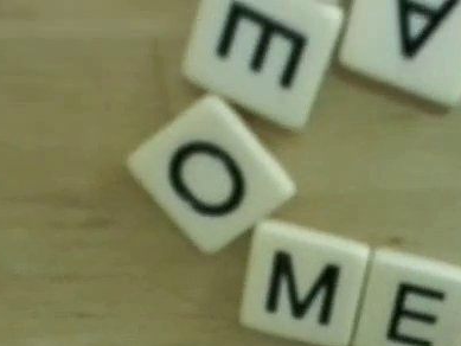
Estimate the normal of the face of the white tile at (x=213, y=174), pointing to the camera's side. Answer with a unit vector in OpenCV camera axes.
(-0.20, 0.26, -0.95)
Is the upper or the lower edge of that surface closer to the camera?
Upper
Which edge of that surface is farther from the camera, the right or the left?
Left
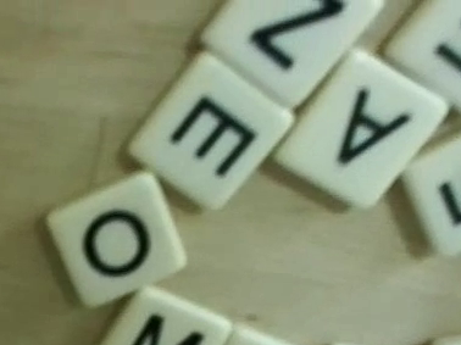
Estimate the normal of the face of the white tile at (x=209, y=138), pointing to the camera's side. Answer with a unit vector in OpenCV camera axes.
(0.25, 0.28, -0.93)
